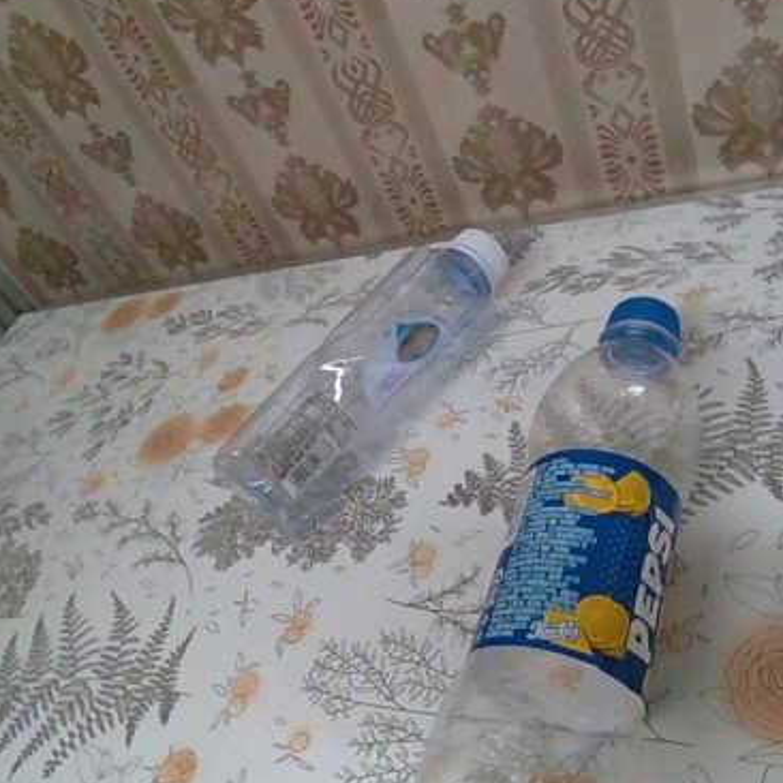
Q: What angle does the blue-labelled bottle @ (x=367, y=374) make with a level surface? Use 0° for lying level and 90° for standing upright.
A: 4 deg
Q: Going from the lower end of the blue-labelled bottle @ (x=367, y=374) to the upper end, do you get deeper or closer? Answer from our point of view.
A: deeper
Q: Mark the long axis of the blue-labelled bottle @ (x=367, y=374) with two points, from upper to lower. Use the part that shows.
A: (x=488, y=235) and (x=251, y=509)
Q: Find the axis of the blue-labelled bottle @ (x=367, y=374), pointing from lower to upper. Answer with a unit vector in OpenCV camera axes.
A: (0.56, -0.67, 0.49)
